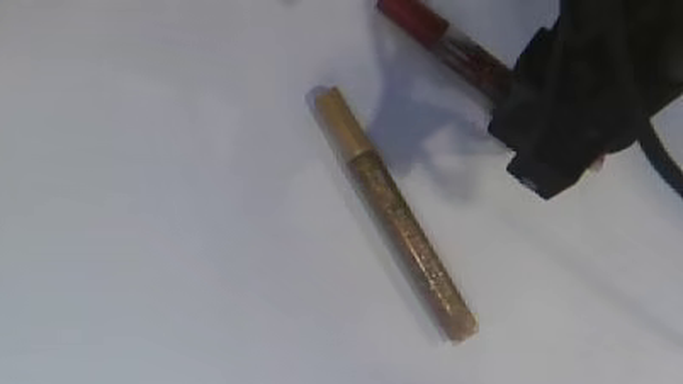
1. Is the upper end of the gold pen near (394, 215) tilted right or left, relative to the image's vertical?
Left
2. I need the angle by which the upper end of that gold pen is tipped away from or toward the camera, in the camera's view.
Toward by 4 degrees
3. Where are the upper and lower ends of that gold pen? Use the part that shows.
(323, 92) and (466, 338)
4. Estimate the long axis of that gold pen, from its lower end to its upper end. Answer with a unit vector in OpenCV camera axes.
(-0.52, -0.86, -0.01)
